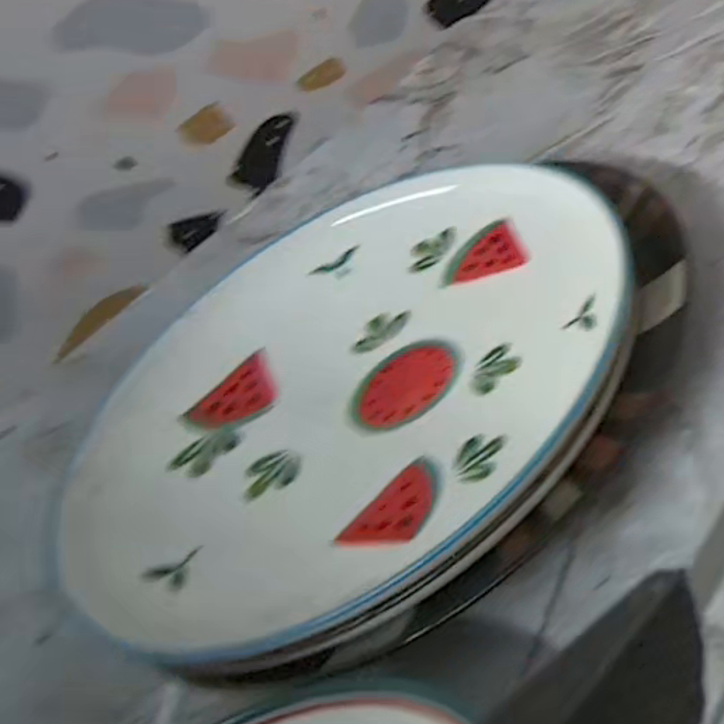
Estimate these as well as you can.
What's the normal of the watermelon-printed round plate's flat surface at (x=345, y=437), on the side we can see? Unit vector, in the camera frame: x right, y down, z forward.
x=-0.53, y=-0.56, z=-0.63
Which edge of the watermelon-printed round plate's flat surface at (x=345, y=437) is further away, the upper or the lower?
upper
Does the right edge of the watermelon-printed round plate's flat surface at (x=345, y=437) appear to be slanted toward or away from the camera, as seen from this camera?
toward
